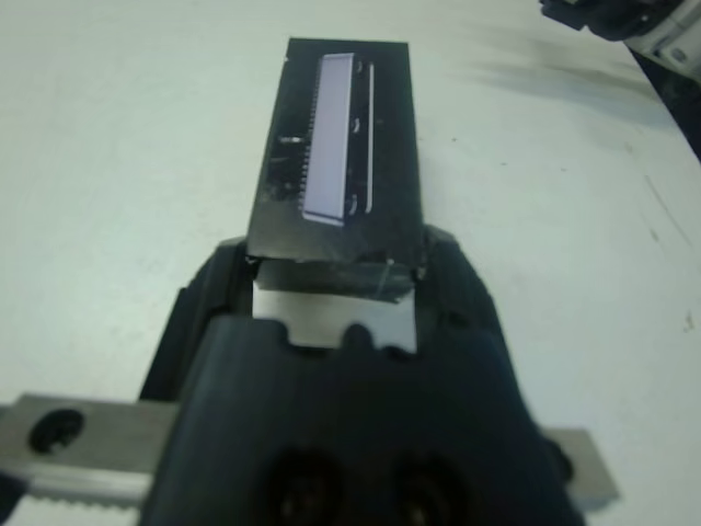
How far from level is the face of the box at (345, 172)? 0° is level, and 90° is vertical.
5°
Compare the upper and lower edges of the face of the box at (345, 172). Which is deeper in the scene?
the upper edge
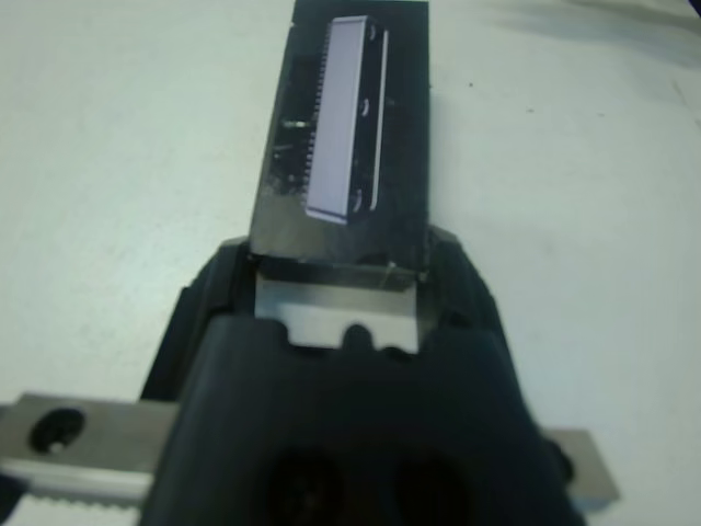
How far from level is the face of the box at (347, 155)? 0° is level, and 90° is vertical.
9°
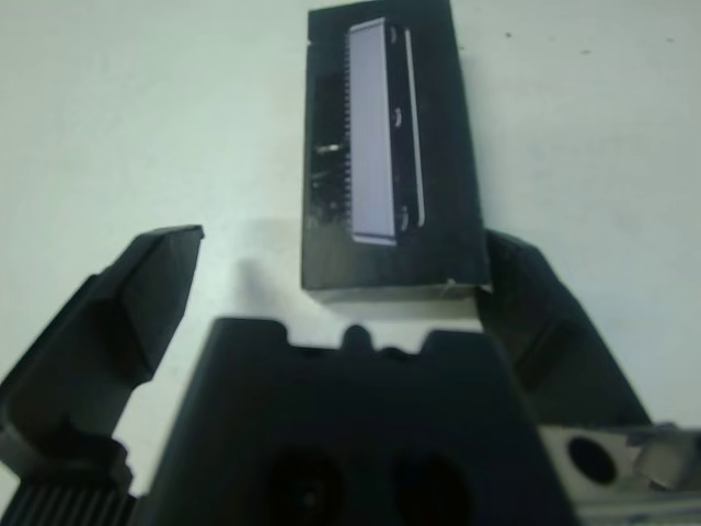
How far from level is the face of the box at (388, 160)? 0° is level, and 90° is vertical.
1°
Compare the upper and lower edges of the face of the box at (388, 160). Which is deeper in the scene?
the upper edge
